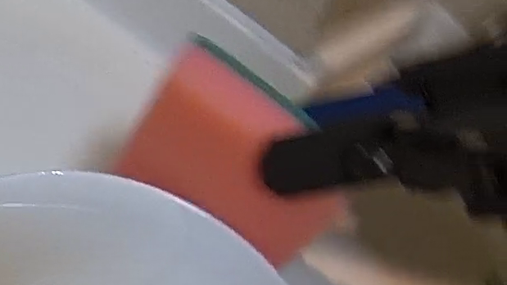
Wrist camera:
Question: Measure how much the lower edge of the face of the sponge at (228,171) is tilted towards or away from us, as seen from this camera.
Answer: 17° away.

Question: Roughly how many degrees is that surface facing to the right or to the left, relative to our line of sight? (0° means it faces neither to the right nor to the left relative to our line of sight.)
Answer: 4° left.

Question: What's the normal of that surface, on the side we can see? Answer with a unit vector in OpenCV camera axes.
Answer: [-0.03, 0.24, -0.97]

